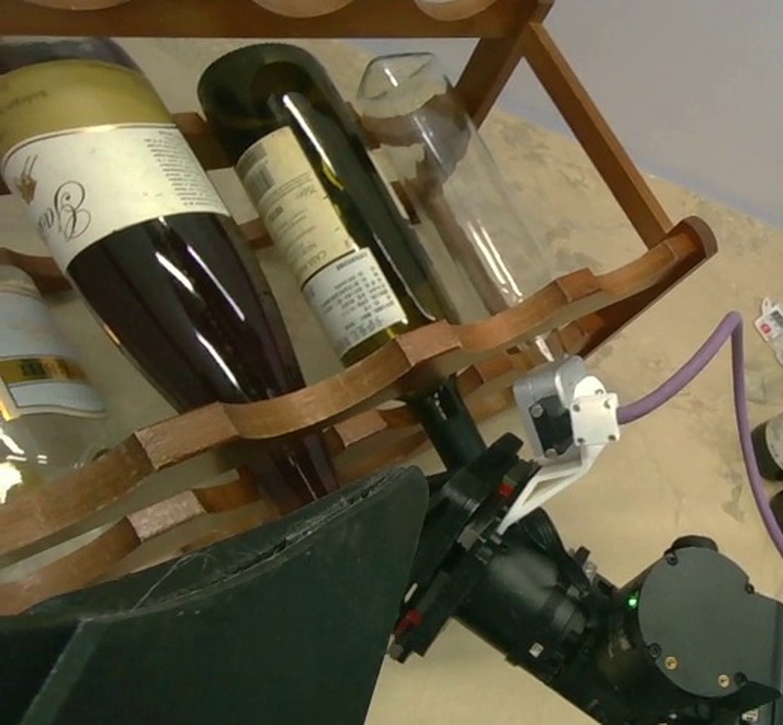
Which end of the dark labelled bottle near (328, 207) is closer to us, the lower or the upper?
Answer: The lower end
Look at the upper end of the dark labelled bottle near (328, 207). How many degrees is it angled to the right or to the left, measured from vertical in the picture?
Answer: 27° to the left
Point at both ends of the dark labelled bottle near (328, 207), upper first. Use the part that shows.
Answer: (246, 47) and (397, 343)
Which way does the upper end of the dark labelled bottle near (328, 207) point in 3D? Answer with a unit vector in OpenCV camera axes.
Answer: [-0.43, -0.89, 0.18]
